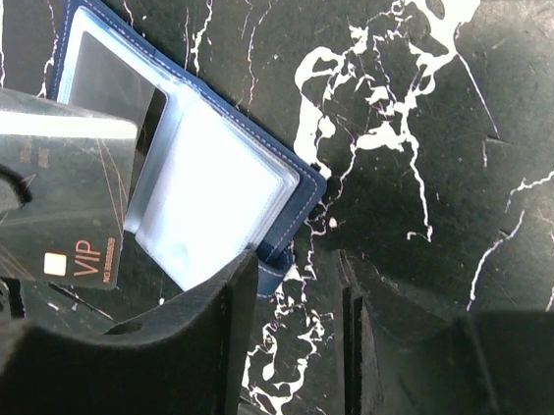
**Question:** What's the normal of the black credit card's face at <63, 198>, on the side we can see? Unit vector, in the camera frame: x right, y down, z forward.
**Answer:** x=0.13, y=0.43, z=-0.89

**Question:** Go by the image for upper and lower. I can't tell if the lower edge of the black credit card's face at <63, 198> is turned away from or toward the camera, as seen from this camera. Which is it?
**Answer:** away

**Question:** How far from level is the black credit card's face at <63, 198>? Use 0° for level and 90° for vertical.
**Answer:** 35 degrees

